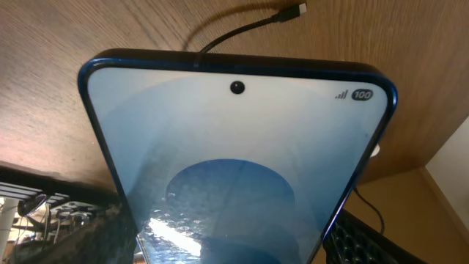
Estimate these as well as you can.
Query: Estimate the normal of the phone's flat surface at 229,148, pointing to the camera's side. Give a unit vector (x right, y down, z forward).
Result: x=-0.04, y=0.54, z=-0.84
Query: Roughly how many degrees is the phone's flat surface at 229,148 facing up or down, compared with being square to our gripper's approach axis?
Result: Down by 7°
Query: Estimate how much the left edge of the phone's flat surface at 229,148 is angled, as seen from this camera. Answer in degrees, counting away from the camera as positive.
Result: 4
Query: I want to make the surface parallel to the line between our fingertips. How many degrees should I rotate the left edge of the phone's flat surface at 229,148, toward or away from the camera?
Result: Turn it toward the camera by 2°
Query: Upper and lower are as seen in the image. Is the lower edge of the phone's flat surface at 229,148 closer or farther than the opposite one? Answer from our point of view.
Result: Farther
